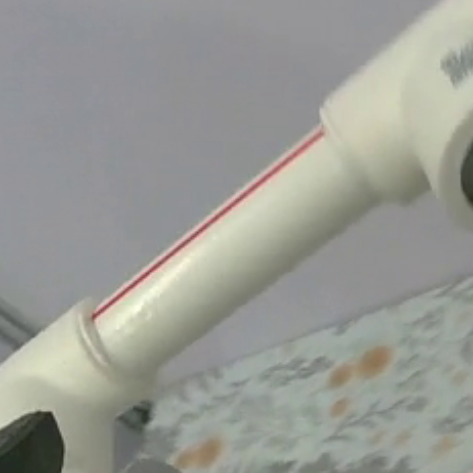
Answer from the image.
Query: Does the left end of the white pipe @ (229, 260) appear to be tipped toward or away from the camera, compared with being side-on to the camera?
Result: away from the camera
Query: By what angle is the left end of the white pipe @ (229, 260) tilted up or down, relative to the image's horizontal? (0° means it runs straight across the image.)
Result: 39° down
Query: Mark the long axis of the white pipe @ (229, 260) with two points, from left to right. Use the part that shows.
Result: (107, 358) and (350, 162)
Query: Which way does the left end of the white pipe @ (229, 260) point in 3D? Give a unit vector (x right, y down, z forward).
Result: x=-0.74, y=0.60, z=0.31
